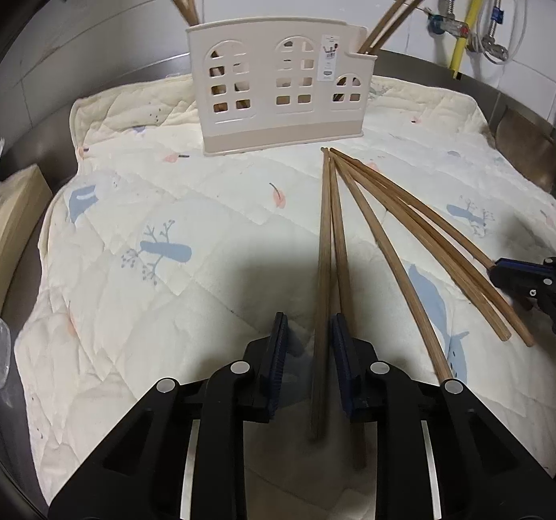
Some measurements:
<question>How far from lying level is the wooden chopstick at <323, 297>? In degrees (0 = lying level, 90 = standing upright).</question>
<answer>0°</answer>
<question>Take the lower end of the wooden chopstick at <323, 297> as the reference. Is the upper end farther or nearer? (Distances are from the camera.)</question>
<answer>farther</answer>
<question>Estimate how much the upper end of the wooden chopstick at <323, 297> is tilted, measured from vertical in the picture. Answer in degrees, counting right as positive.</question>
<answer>2</answer>
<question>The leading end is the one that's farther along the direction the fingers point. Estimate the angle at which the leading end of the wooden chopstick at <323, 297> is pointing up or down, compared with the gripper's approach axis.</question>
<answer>37° up</answer>
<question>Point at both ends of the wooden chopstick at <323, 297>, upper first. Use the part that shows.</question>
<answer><326, 153> and <316, 439></answer>
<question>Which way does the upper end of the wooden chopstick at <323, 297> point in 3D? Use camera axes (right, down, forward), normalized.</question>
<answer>(0.14, -0.80, 0.59)</answer>
